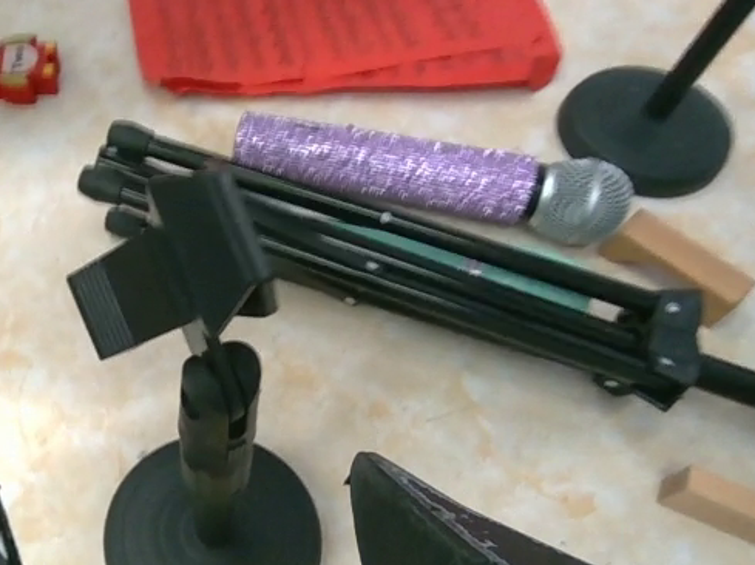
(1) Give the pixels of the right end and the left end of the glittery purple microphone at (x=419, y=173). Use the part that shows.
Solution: (x=627, y=215) and (x=235, y=136)
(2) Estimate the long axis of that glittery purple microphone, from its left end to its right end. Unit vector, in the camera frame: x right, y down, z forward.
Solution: [0.97, 0.24, 0.05]
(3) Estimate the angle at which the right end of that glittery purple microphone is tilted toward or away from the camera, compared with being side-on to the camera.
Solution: 4 deg away from the camera
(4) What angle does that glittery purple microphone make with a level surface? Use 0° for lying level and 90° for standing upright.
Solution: 2 deg
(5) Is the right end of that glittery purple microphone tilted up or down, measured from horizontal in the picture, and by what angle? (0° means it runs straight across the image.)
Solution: 11 deg down
